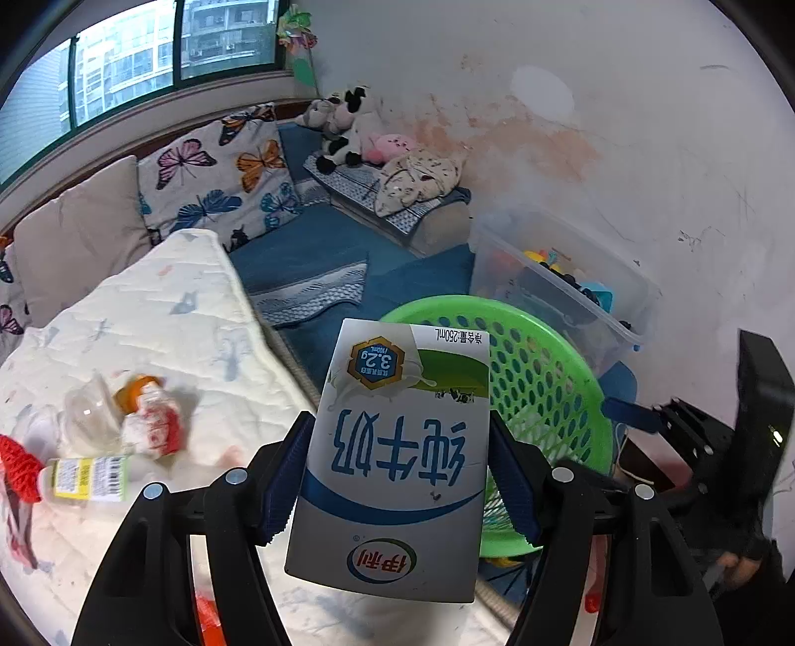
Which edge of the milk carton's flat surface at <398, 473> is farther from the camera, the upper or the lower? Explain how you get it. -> Normal (right, down, forward): (-0.04, -0.61, -0.79)
Result: the upper edge
